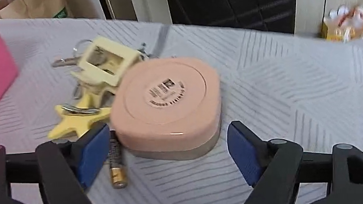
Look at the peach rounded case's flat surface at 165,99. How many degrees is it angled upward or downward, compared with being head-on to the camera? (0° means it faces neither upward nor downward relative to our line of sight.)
39 degrees up
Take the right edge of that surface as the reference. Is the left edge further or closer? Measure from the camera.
further
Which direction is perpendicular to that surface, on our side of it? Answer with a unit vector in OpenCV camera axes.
x=-0.15, y=-0.61, z=-0.78
